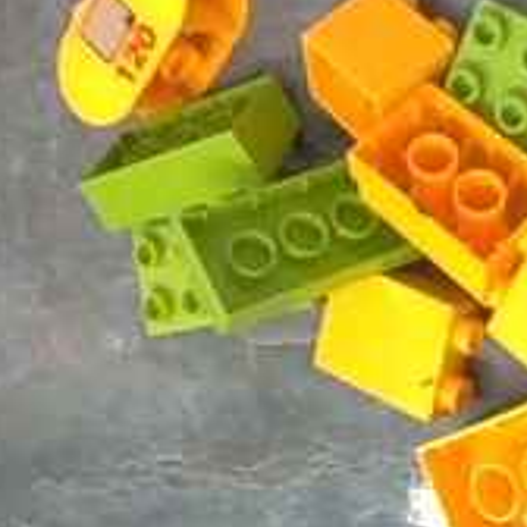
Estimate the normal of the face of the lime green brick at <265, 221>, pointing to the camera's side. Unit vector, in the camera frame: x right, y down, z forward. [0.19, -0.41, -0.89]
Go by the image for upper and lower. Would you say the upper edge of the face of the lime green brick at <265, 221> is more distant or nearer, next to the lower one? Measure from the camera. More distant
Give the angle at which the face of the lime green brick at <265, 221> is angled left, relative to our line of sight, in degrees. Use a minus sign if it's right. -12
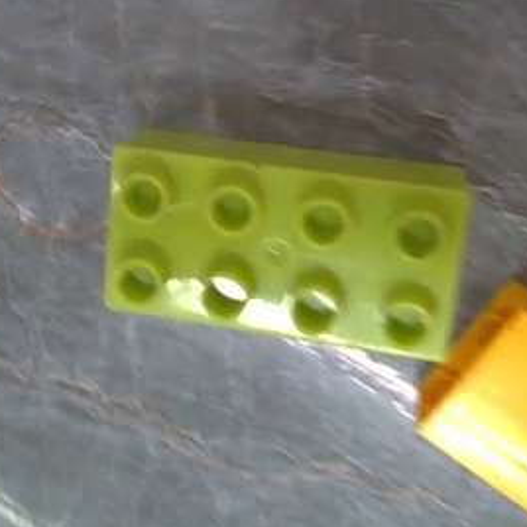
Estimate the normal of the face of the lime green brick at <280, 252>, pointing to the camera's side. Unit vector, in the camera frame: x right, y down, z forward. [-0.19, 0.35, -0.92]
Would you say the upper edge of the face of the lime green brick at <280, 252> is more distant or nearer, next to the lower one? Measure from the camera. Nearer
